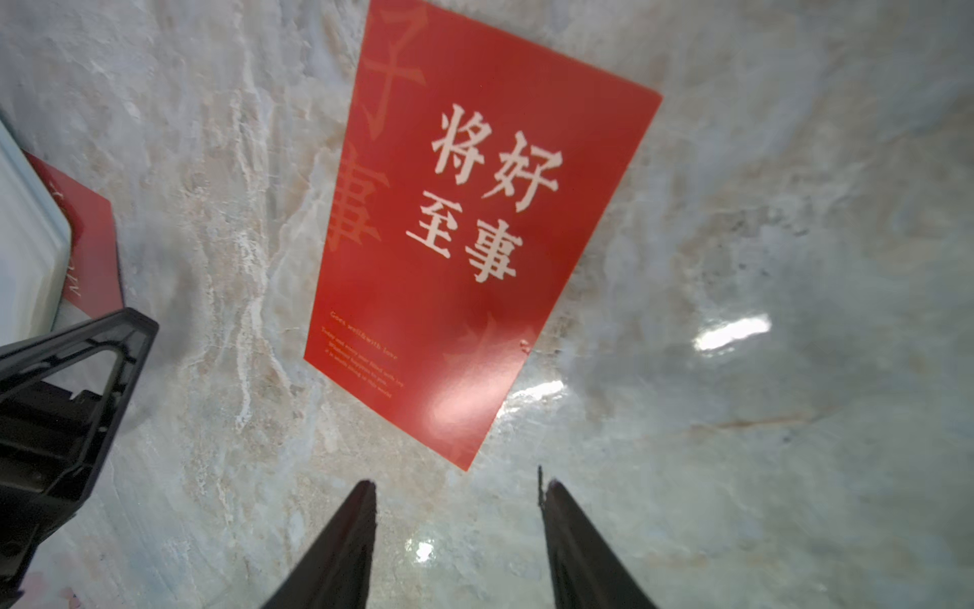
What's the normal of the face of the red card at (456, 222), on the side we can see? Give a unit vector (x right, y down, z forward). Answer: [-0.30, 0.29, -0.91]
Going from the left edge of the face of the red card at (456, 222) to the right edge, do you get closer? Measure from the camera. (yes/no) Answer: Yes.
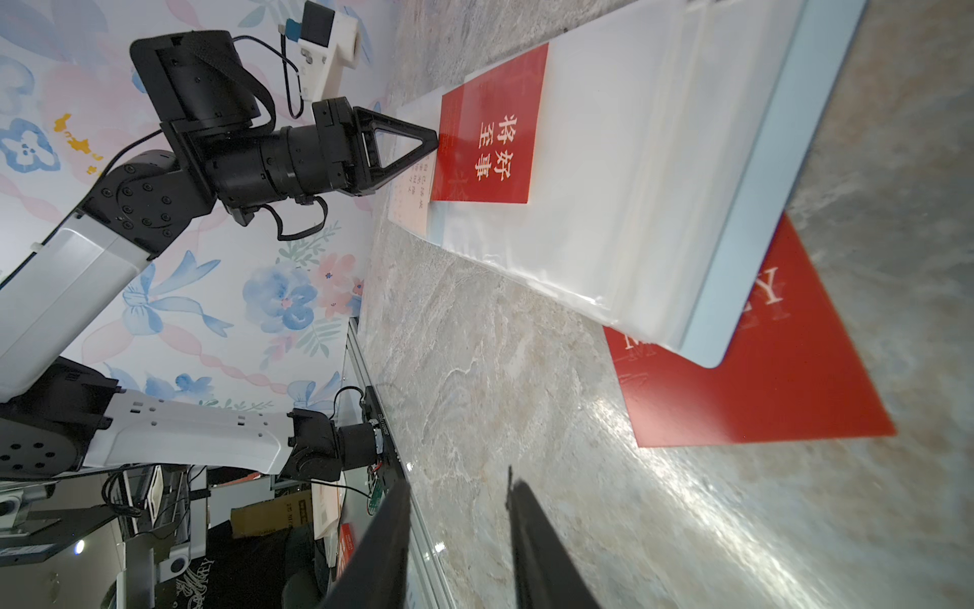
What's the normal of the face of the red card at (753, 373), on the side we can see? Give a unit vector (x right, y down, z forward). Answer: [-0.82, -0.02, -0.57]
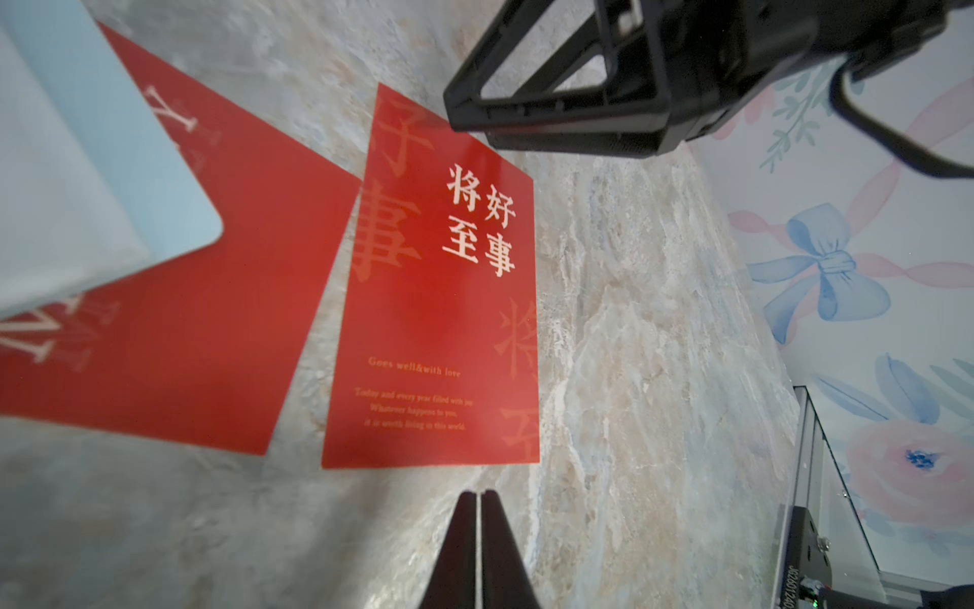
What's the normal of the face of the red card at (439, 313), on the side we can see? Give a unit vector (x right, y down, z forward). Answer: [0.62, -0.26, -0.74]
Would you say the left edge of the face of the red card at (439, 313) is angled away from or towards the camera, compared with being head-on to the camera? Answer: Towards.
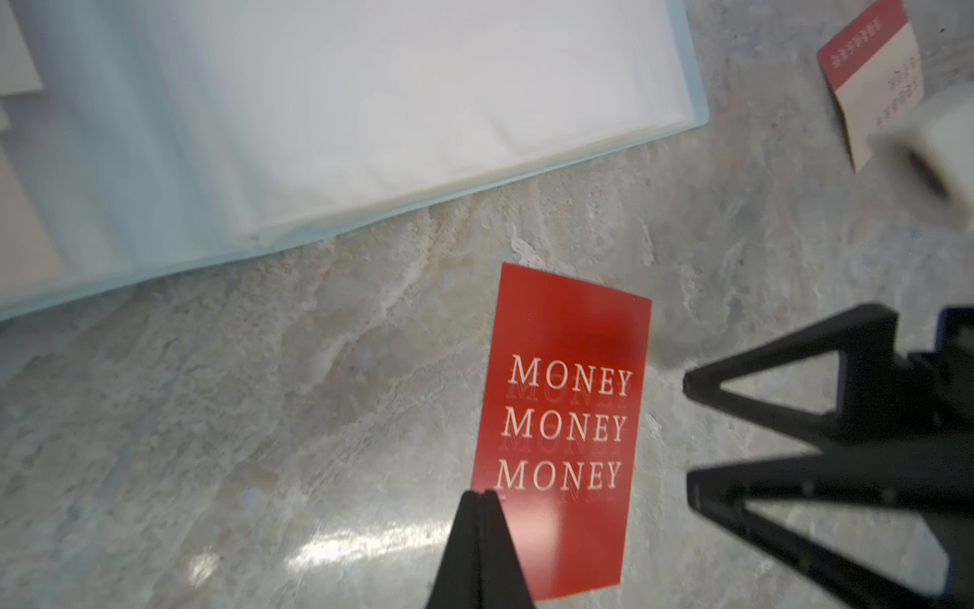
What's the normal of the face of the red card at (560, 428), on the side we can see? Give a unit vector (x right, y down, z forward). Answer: [0.38, -0.01, -0.93]
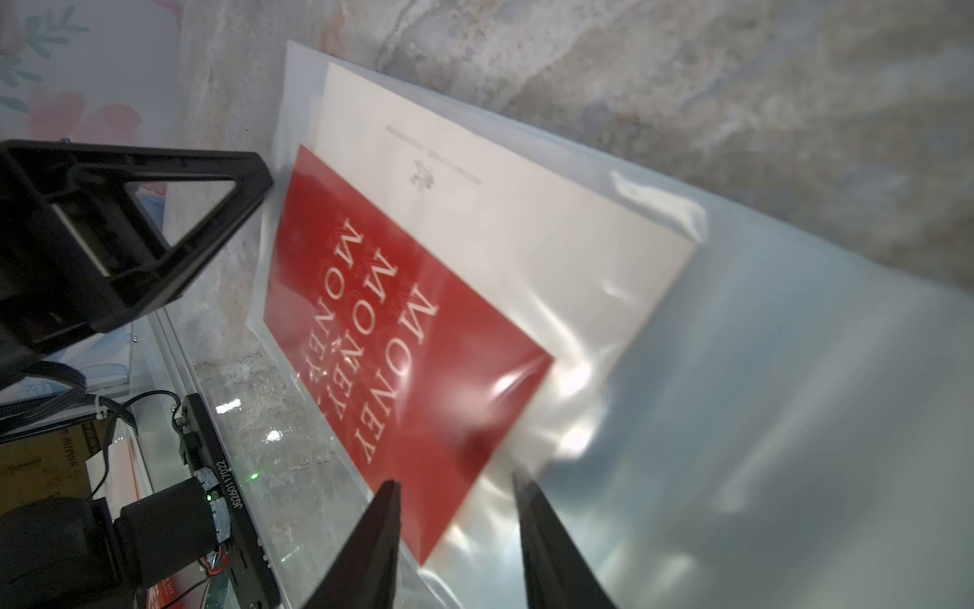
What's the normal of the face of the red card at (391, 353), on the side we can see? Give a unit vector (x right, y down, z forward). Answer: [-0.57, 0.09, -0.82]
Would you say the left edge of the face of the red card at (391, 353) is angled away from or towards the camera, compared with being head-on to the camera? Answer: Away.
